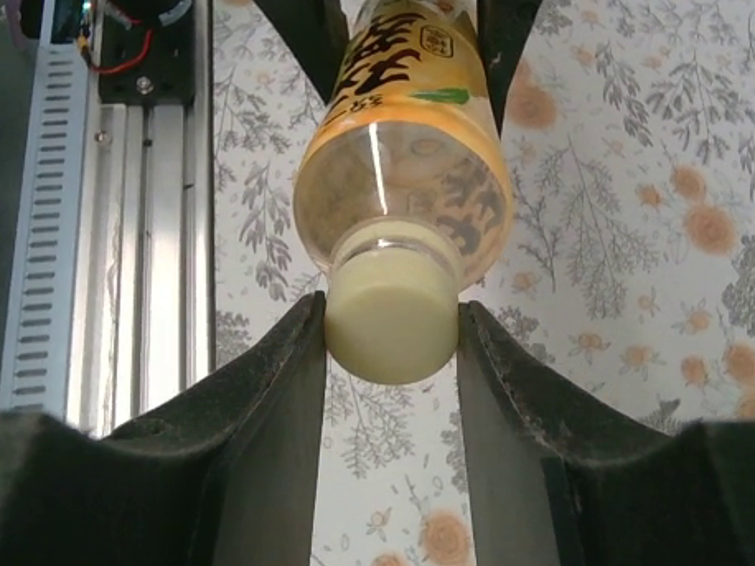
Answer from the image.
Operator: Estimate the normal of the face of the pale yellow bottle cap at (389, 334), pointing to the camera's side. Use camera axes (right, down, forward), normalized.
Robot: (0.00, 0.51, -0.86)
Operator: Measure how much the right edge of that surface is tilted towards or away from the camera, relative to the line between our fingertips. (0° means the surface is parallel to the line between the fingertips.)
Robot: 2 degrees away
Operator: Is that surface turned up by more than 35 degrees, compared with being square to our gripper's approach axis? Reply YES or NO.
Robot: NO
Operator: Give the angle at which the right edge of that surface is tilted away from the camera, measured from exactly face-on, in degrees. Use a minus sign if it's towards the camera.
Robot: 1
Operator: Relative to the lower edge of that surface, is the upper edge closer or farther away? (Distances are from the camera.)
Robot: closer
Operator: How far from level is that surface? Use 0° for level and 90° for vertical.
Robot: 50 degrees
